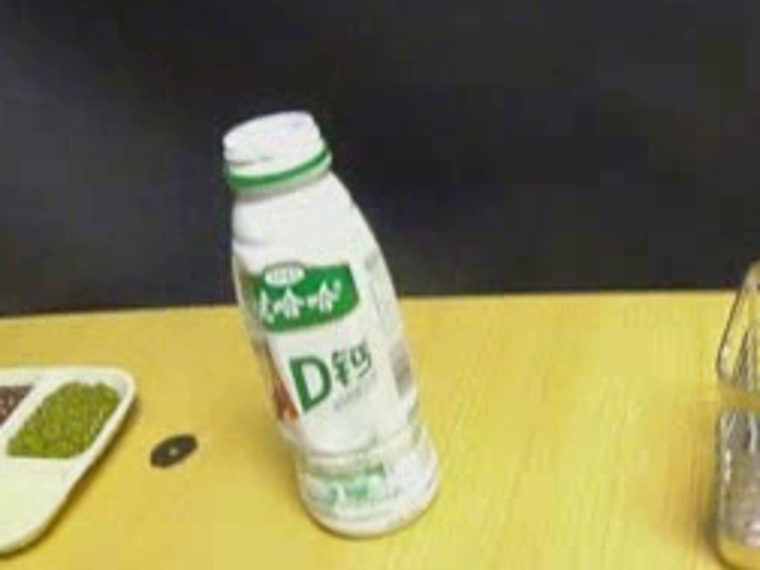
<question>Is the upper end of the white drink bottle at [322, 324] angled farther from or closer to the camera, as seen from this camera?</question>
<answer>closer</answer>
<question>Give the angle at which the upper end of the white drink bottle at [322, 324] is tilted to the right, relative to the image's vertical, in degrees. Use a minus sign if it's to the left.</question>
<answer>-17</answer>
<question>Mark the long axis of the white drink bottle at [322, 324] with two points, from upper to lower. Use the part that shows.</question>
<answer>[263, 116] and [386, 531]</answer>
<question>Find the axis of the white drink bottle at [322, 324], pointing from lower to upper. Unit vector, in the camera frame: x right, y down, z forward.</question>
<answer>(-0.21, -0.92, -0.34)</answer>
